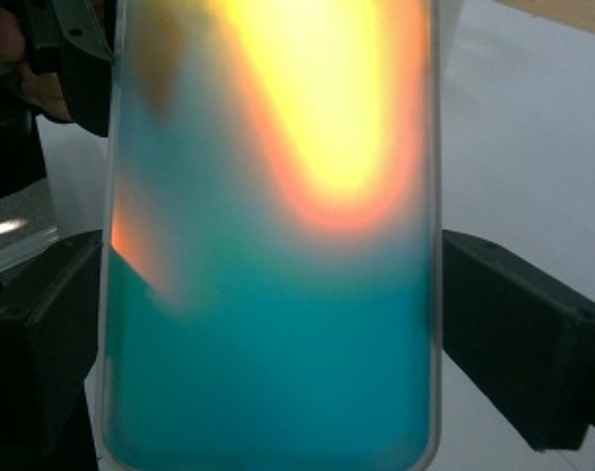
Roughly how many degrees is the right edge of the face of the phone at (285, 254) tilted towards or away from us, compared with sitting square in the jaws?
0 deg
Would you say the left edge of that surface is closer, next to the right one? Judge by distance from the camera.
yep
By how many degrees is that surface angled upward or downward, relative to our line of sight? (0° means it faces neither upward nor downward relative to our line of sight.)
4 deg up
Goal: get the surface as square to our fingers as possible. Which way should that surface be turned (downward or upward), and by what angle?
turn it 24 deg down
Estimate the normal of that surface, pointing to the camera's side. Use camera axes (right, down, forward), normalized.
x=0.17, y=-0.10, z=-0.98
